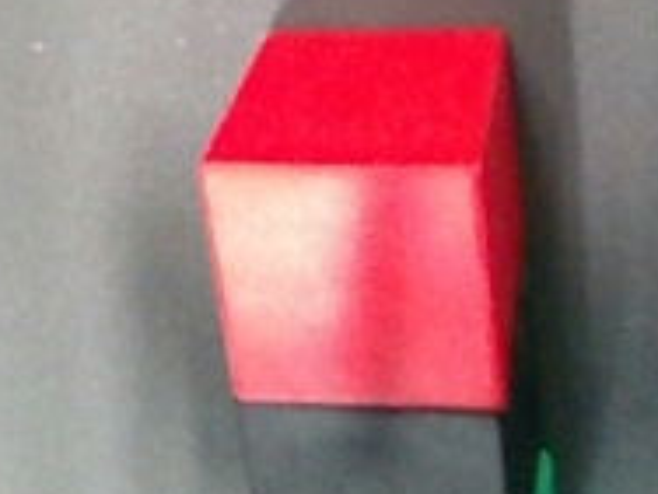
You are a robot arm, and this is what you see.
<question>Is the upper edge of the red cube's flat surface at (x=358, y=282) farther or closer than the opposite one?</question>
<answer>Closer</answer>
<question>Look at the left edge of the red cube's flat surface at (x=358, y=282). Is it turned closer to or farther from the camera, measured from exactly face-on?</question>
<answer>Farther</answer>
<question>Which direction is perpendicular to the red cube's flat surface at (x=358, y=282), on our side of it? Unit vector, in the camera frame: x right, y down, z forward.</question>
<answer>x=-0.21, y=0.54, z=-0.82</answer>
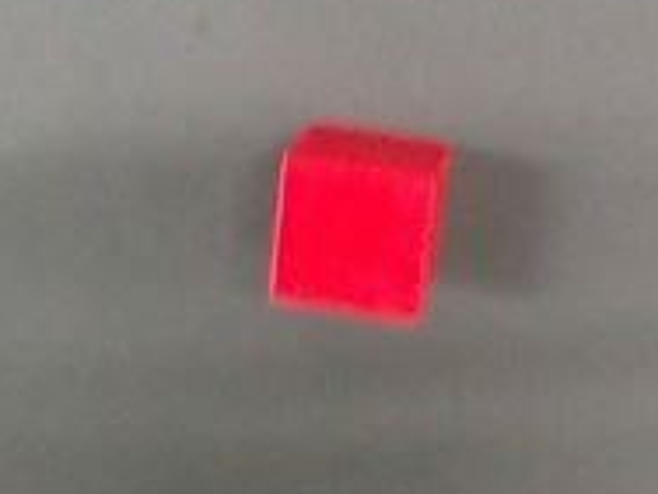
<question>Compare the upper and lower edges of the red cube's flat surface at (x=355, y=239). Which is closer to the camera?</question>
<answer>Upper</answer>
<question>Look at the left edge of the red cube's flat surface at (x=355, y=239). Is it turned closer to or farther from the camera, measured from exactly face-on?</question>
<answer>Farther</answer>
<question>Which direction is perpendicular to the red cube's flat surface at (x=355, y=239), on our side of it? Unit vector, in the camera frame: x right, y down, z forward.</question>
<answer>x=-0.20, y=0.23, z=-0.95</answer>
